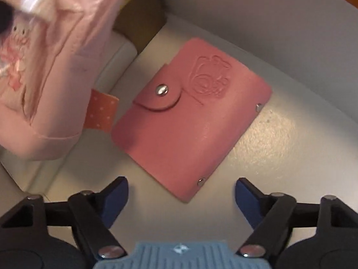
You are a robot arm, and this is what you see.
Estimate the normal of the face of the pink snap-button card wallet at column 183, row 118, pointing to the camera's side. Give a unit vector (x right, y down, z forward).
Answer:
x=-0.26, y=-0.15, z=-0.95
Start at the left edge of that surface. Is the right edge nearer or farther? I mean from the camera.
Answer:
nearer
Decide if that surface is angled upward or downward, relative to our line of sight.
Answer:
up
